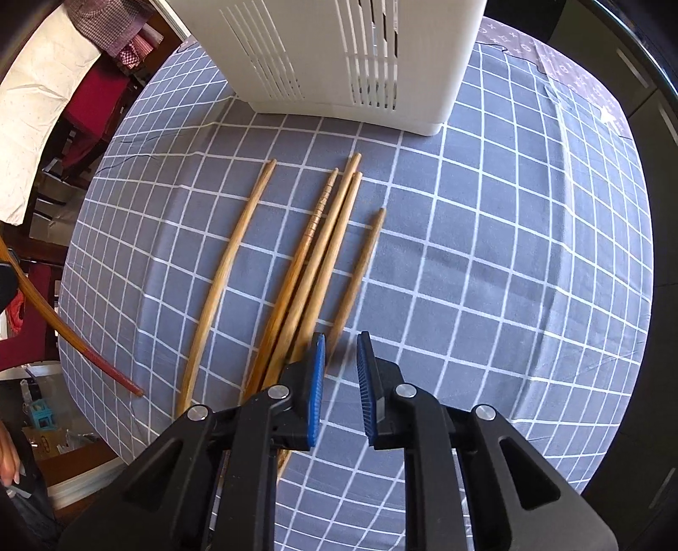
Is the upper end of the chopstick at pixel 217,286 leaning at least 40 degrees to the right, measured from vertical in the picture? no
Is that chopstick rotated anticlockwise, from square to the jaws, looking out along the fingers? no
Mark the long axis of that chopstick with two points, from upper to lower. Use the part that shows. 274,159 and 181,419
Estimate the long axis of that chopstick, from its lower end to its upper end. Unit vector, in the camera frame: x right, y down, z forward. (0.39, -0.92, 0.03)
